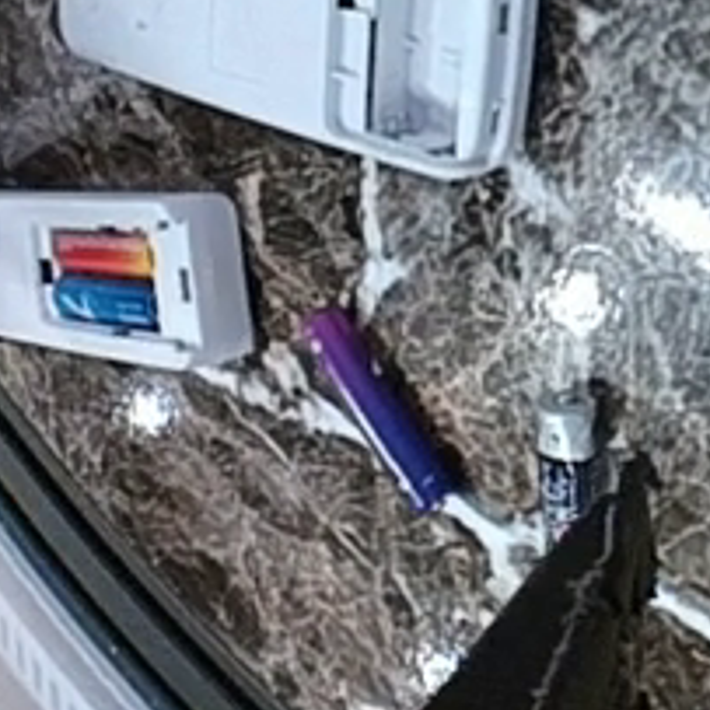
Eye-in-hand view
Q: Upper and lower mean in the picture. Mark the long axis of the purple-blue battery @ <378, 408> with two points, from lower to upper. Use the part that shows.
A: <443, 501> and <317, 312>
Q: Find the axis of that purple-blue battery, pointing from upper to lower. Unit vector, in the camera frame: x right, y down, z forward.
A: (0.53, 0.82, -0.20)
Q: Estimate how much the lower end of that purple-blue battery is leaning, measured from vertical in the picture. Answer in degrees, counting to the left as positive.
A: -34
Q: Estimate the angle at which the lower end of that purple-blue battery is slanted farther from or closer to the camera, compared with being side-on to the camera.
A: 9° closer to the camera
